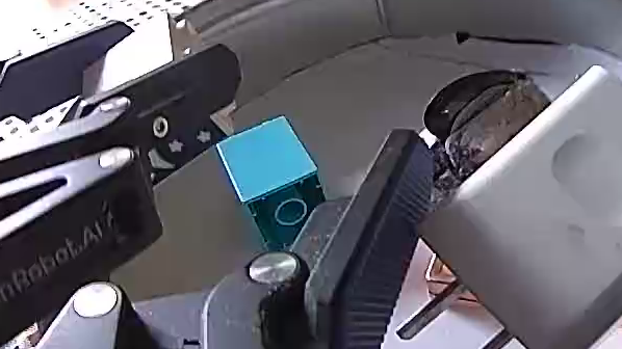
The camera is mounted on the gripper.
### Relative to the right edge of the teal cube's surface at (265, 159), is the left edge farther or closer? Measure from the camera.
farther

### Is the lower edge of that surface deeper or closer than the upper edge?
closer

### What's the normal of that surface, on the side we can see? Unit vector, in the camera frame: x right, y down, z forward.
x=-0.27, y=-0.68, z=-0.68

